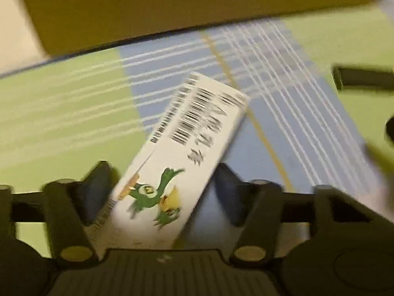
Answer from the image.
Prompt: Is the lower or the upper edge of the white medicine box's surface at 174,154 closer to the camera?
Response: lower

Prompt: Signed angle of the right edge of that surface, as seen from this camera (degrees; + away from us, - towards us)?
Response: 0

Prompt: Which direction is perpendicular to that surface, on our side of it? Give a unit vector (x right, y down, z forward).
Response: x=0.06, y=-0.44, z=-0.90

